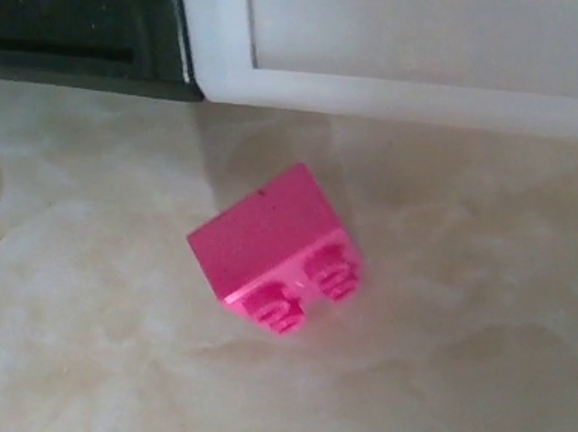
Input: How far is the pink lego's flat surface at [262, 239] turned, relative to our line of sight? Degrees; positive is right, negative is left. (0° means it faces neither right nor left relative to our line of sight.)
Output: -20
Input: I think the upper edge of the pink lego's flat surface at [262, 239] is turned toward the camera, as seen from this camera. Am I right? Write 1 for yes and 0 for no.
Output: 0
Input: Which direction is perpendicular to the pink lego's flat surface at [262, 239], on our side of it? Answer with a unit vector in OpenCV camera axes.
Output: x=-0.29, y=-0.34, z=-0.90
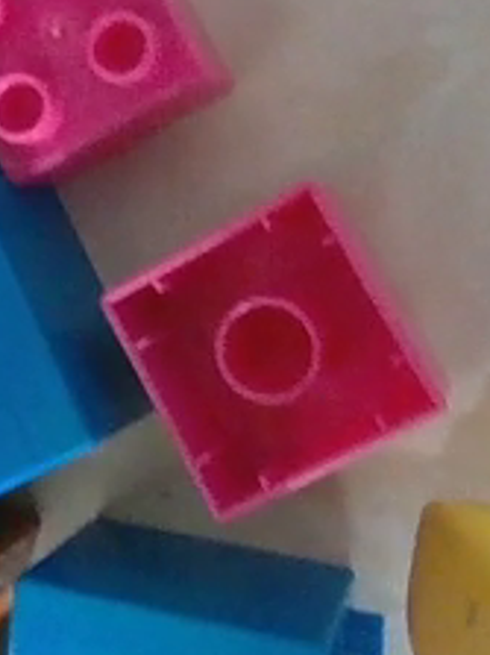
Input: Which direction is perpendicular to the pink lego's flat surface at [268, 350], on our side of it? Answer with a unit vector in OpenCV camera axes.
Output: x=-0.29, y=0.12, z=-0.95
